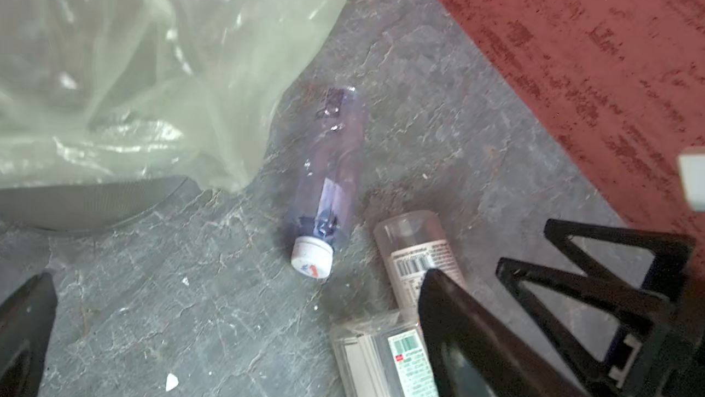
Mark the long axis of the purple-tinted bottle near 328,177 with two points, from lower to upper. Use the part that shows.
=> 307,275 and 347,86
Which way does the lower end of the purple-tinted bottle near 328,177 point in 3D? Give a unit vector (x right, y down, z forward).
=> x=-0.19, y=0.88, z=-0.43
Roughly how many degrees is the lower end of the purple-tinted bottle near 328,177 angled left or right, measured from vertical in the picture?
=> 12 degrees left
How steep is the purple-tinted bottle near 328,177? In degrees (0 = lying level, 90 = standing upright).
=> 4 degrees
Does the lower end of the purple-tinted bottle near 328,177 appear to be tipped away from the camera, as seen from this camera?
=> no
